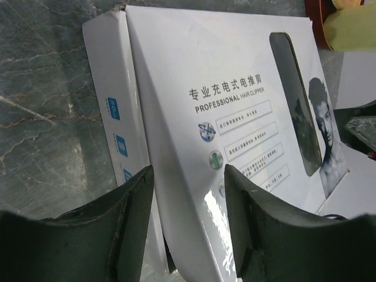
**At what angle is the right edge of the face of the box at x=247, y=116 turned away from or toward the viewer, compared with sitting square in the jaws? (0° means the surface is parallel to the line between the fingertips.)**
away by 39 deg

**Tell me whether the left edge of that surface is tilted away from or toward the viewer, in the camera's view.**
toward

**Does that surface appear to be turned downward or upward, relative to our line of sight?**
up

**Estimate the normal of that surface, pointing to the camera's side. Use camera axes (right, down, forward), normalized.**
x=0.62, y=-0.11, z=-0.78

